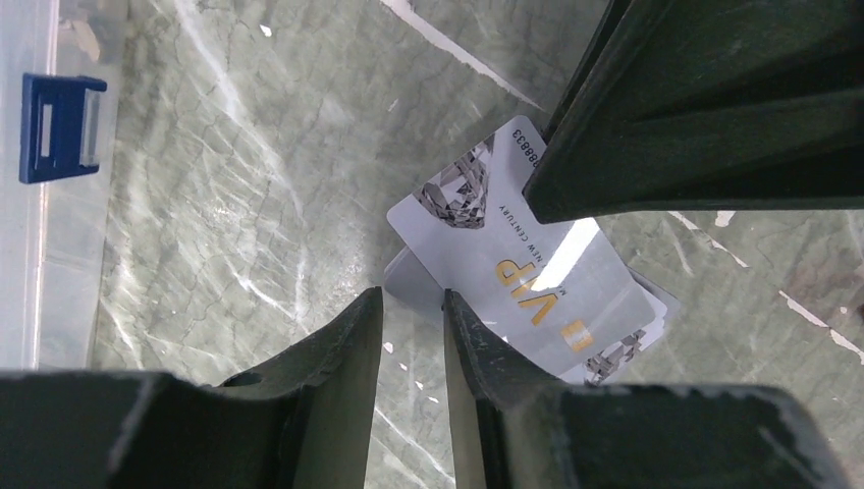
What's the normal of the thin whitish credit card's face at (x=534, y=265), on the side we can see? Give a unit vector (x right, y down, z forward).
x=0.00, y=0.29, z=-0.96
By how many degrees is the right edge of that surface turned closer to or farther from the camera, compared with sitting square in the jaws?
0°
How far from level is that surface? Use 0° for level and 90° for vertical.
2°
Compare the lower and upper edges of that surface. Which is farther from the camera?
The lower edge
